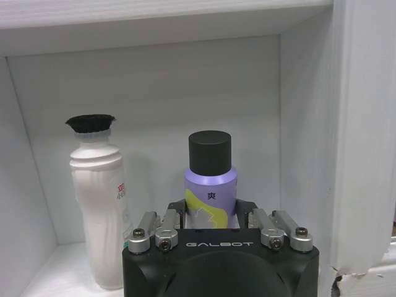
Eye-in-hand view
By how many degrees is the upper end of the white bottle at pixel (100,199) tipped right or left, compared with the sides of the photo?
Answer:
left by 7 deg
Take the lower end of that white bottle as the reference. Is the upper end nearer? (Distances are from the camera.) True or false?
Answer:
true
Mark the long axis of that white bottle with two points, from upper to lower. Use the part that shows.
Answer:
(90,115) and (111,290)
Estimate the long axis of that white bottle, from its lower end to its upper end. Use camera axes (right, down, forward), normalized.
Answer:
x=-0.02, y=-0.98, z=-0.21
